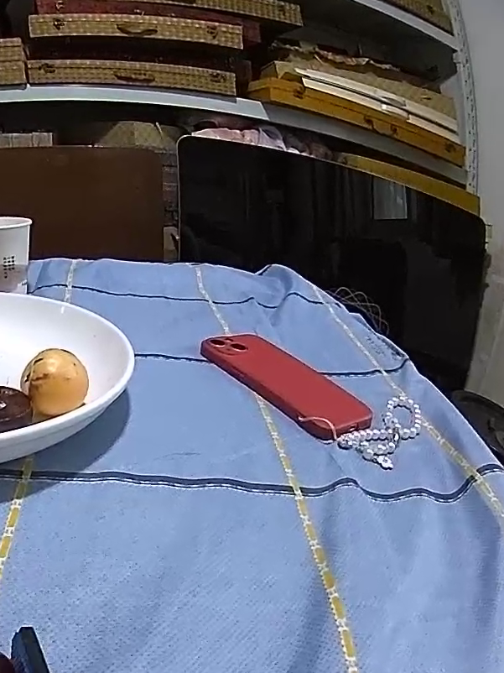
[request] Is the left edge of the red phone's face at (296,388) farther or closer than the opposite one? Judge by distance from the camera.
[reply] closer
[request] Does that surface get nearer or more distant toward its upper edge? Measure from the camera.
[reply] more distant
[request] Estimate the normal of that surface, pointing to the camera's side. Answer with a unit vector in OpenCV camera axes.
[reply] [0.17, -0.92, -0.35]
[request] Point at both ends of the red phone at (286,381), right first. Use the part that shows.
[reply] (363,436) and (206,332)
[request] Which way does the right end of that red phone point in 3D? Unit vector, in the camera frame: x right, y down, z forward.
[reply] [0.72, 0.36, -0.60]
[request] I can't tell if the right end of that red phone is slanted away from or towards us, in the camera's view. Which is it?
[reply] towards
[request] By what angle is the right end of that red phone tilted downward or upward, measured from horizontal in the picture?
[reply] 34 degrees down
